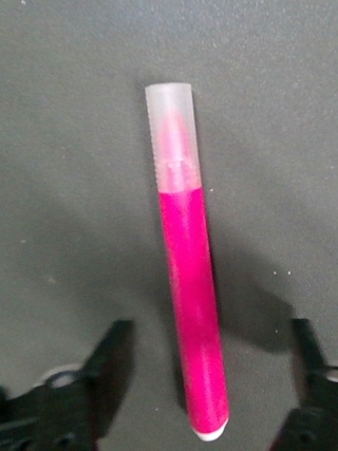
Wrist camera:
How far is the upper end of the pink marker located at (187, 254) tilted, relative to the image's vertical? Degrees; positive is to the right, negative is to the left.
-7

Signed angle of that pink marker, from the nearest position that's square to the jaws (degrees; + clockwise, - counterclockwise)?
-4

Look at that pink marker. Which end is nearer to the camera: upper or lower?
Upper

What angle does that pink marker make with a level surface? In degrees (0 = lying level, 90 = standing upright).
2°

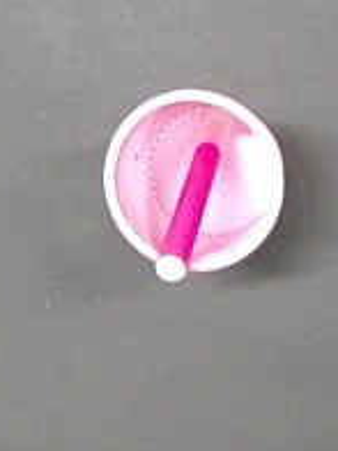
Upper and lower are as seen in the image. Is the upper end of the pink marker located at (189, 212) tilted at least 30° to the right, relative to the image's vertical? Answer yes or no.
No

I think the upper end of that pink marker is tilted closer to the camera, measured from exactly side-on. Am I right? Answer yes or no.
No

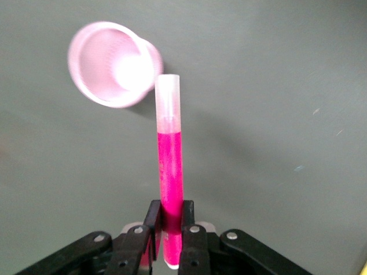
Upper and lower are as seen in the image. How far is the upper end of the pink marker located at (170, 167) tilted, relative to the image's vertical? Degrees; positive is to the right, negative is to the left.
-3

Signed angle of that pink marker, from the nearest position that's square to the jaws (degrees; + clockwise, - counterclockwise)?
-1

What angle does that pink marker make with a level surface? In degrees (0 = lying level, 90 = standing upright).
15°

